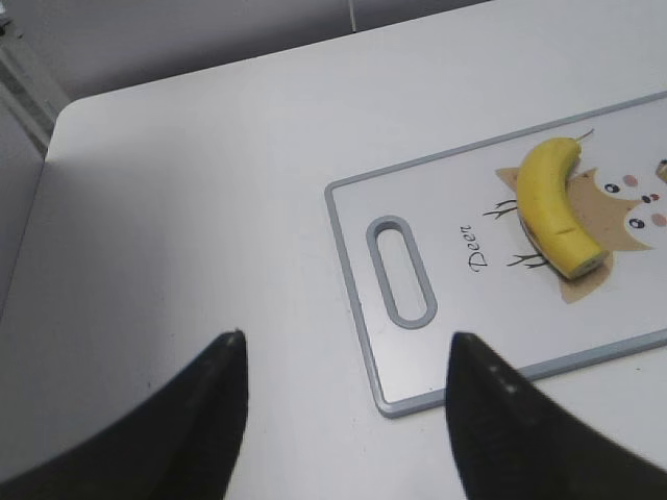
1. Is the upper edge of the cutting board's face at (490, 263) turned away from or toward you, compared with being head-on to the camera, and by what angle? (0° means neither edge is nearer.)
Away by 30 deg.
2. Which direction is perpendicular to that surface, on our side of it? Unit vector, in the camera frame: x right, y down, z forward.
(-0.17, -0.52, -0.84)
